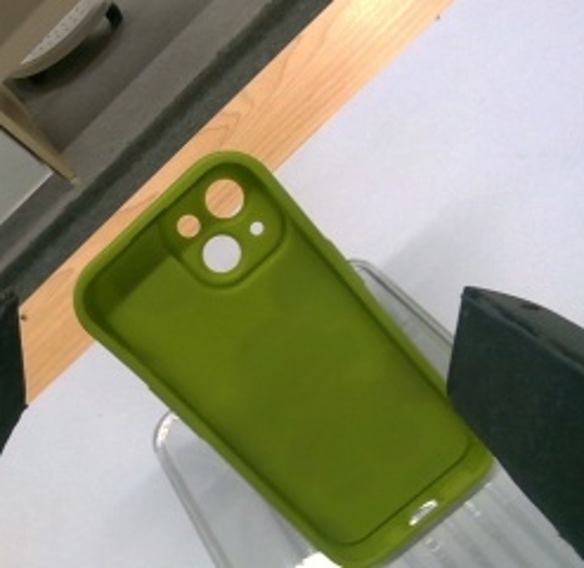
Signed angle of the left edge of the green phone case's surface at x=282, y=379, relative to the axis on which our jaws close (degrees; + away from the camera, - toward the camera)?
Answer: -2
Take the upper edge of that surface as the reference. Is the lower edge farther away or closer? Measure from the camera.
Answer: Farther away
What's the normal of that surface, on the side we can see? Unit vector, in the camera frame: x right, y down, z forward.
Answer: (0.25, 0.23, -0.94)
